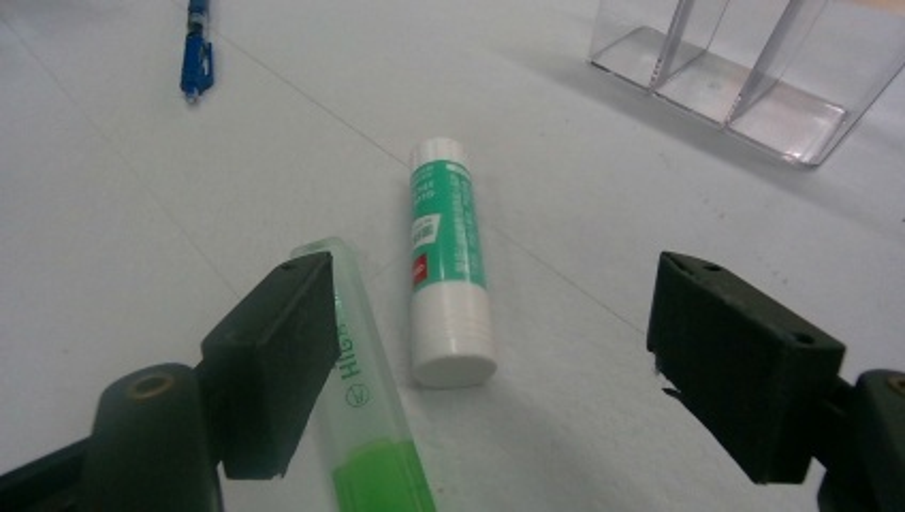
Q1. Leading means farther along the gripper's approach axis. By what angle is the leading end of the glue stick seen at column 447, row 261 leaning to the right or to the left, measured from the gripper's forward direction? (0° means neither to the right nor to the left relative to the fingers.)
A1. 4 degrees to the left

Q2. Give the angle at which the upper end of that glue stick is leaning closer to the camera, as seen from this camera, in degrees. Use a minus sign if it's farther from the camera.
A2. -38

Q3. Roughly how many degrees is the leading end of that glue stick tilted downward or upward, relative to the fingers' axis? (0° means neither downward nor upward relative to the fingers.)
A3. 37 degrees upward

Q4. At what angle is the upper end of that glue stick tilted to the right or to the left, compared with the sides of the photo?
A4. 3 degrees to the left

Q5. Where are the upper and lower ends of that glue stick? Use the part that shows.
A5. column 439, row 137 and column 454, row 386

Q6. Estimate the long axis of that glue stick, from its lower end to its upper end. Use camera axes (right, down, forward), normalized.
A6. x=-0.05, y=-0.81, z=0.58

